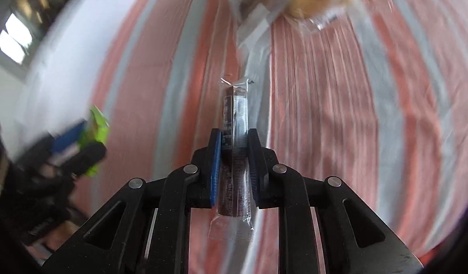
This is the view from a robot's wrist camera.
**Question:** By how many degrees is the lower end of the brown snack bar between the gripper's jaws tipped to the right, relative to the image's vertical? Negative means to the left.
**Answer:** 0

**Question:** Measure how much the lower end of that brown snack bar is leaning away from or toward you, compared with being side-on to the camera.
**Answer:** toward me by 5°

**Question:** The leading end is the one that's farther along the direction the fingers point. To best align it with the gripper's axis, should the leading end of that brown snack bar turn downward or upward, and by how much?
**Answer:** turn it downward by 51°

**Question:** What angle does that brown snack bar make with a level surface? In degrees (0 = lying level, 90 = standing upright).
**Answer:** 1°

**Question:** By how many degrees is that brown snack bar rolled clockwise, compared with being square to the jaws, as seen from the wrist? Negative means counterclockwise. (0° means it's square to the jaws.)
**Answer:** 0

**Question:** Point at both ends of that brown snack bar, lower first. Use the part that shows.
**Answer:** (234,220) and (234,80)

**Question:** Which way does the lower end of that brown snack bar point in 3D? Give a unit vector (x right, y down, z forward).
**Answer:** [-0.01, 0.99, -0.15]

